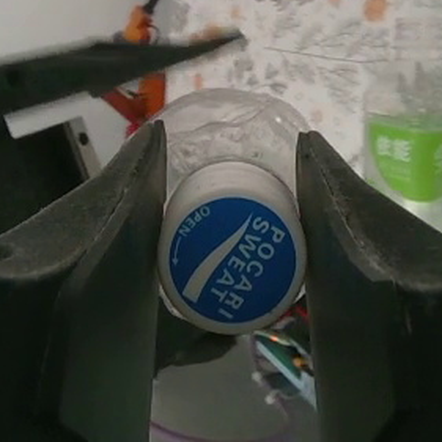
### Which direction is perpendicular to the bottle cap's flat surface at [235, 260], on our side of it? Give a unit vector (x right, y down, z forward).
x=0.00, y=0.29, z=-0.96

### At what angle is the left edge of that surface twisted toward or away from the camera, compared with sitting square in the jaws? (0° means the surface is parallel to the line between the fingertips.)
2° toward the camera

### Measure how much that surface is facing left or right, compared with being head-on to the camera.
1° right

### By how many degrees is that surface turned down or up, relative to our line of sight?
20° down

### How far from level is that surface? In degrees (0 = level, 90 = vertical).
59°

